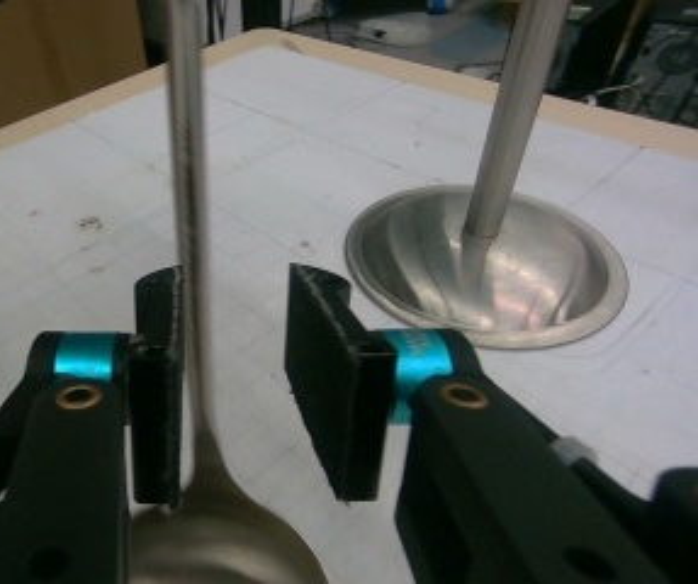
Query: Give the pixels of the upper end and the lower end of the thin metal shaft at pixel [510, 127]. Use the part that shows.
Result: [547, 0] and [479, 235]
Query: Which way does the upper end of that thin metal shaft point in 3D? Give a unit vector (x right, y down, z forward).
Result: [0.07, -0.73, -0.68]
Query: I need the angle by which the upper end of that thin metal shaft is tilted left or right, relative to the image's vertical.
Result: Right by 16°
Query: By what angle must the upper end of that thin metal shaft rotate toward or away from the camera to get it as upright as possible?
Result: 0°
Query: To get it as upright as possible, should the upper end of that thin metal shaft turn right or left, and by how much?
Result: 0°
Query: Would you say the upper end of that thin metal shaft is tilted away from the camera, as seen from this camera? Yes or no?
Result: No
